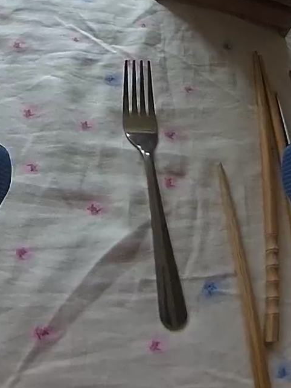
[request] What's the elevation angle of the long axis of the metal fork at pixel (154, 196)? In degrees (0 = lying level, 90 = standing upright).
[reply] 0 degrees
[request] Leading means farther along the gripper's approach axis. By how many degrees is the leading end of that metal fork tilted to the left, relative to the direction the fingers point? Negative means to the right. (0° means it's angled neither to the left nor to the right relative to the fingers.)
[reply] 9
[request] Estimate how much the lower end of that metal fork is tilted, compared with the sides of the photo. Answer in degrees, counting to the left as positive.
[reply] -10
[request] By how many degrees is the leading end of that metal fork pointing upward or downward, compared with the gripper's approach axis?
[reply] upward by 30 degrees
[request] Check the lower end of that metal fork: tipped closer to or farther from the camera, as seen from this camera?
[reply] closer to the camera
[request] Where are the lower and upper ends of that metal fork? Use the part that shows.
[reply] (177, 330) and (132, 59)
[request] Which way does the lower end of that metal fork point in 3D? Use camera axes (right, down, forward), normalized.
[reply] x=0.14, y=0.92, z=-0.36
